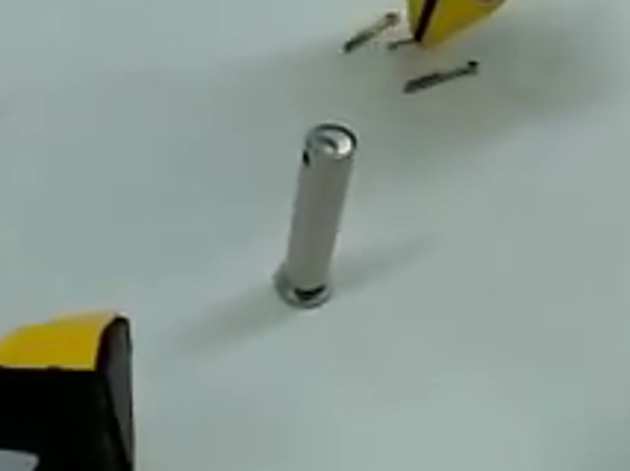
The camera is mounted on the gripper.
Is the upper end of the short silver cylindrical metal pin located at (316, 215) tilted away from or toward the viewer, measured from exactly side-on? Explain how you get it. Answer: Ends: upper (334, 123); lower (299, 307)
Axis, lower to upper (right, down, forward): x=0.13, y=-0.64, z=-0.76
Result: Toward.
